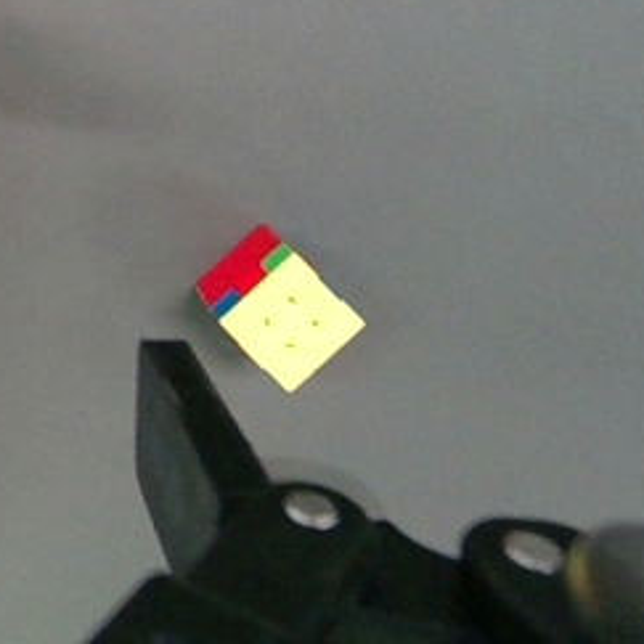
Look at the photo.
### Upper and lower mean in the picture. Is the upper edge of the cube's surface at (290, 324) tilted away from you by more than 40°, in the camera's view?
No.

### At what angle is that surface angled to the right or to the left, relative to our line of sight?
14° to the right.

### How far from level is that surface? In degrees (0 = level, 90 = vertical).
6°.

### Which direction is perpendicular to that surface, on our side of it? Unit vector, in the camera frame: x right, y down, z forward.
(0.25, 0.33, -0.91)

